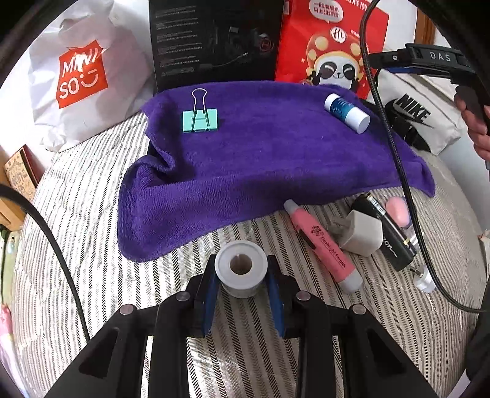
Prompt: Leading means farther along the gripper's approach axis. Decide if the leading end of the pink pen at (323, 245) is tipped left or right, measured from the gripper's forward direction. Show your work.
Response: Ends: upper (286, 201); lower (357, 290)
Axis, lower to upper (right, down, forward): x=-0.54, y=-0.69, z=0.48
Fingers: x=-0.02, y=-0.20, z=0.98
Result: Left.

